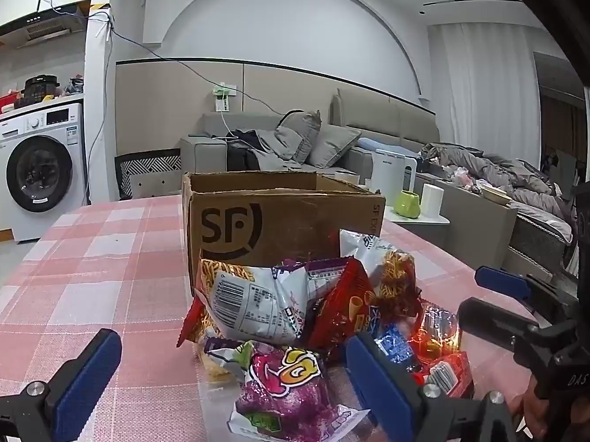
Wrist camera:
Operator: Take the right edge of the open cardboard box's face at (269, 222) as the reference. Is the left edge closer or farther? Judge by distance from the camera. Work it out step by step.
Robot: Normal (right, down, forward): (0.38, 0.34, -0.86)
Result: closer
